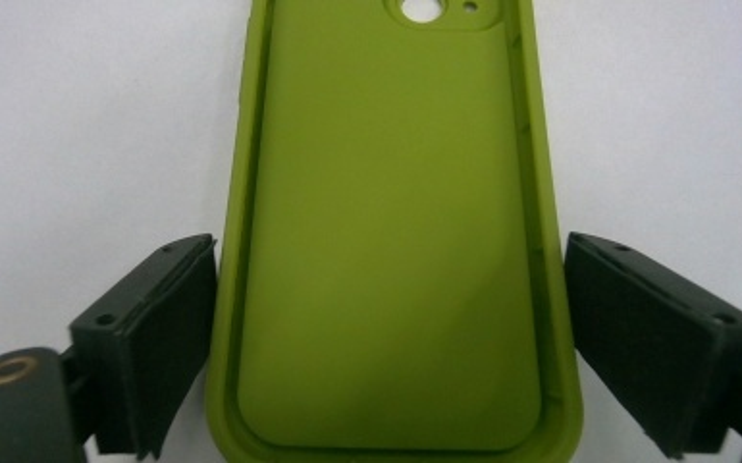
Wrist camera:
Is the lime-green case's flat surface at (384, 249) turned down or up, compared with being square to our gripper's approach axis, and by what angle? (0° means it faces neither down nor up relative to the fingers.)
34° up
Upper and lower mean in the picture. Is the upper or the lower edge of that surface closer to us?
The lower edge
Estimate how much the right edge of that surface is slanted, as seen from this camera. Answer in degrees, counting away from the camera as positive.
5
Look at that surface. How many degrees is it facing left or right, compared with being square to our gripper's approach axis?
0°
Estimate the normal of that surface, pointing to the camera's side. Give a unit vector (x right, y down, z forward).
x=0.05, y=-0.28, z=-0.96
